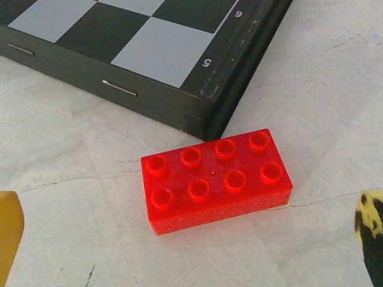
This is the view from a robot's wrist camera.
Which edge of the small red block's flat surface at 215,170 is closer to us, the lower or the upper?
lower
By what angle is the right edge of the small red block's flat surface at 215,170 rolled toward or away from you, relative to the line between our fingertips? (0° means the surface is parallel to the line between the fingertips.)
5° toward
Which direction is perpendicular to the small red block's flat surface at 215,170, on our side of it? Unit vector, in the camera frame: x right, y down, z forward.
x=-0.09, y=-0.39, z=-0.92
